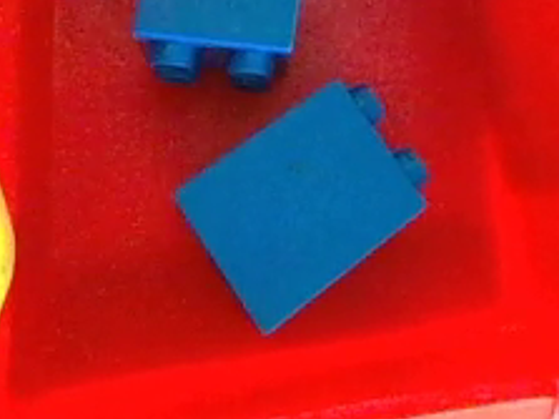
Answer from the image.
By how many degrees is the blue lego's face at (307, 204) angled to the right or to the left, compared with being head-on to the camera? 6 deg right
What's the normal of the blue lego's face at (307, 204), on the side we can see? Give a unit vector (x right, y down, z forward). x=0.08, y=-0.02, z=-1.00
